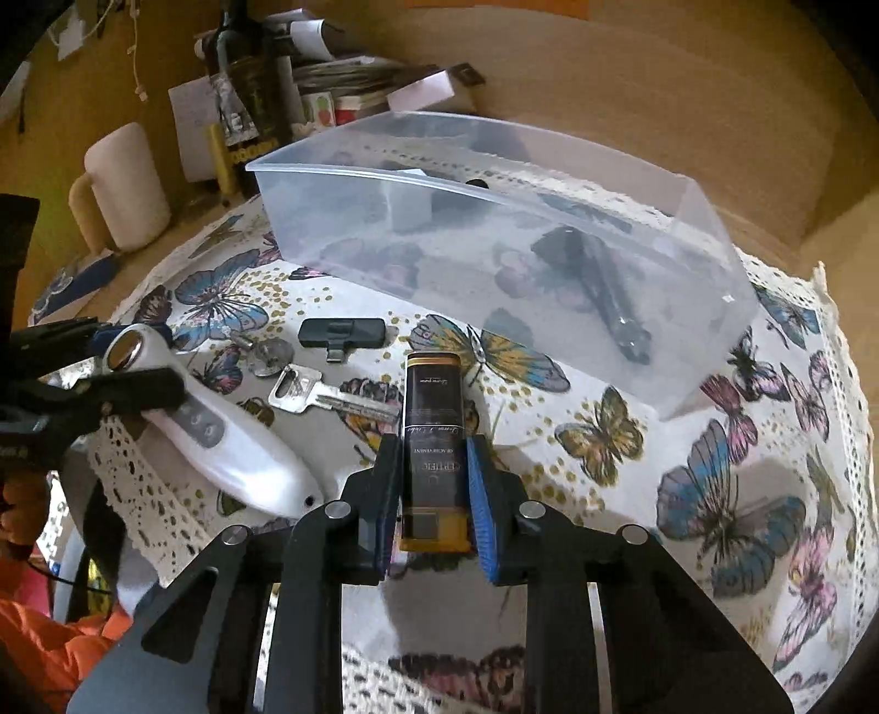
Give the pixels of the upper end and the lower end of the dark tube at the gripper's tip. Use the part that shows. x=434, y=351 and x=432, y=554
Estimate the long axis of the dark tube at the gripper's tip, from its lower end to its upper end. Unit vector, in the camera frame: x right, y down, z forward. [0.00, -0.79, 0.61]
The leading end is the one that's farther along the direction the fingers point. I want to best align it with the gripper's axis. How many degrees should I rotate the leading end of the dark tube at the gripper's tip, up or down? Turn it 39 deg down.
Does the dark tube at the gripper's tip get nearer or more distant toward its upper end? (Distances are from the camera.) More distant.
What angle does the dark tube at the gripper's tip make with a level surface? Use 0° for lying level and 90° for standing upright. 2 deg.
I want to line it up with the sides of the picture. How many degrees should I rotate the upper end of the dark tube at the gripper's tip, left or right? 0 deg.
